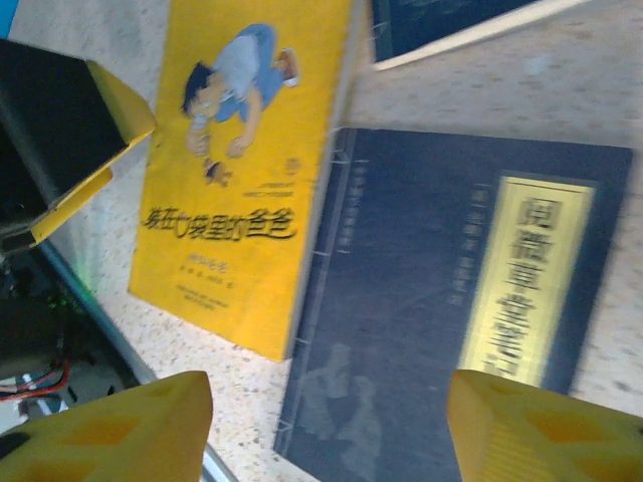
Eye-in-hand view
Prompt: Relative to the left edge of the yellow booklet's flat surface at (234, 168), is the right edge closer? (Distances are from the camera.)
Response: Yes.

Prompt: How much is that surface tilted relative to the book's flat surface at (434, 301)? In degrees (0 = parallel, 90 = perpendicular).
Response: 2 degrees.

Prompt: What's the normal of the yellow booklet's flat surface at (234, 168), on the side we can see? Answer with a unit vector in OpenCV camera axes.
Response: [-0.52, -0.01, -0.85]

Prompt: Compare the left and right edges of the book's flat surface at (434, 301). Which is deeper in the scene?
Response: Left.

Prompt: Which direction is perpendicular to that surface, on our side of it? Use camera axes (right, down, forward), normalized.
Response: [-0.54, 0.01, -0.84]

